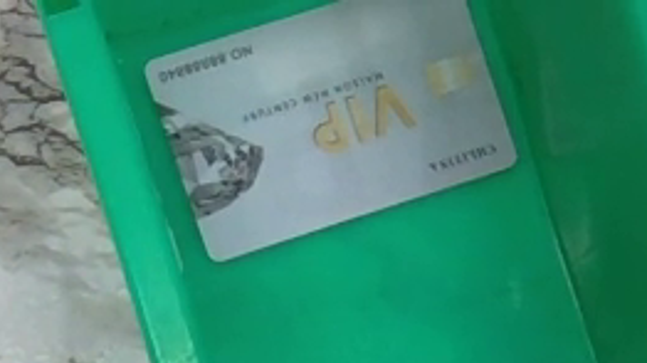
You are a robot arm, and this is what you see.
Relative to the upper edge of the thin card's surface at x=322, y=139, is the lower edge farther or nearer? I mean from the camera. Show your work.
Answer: Normal (right, down, forward): (0.03, -0.35, -0.93)
Result: Nearer.
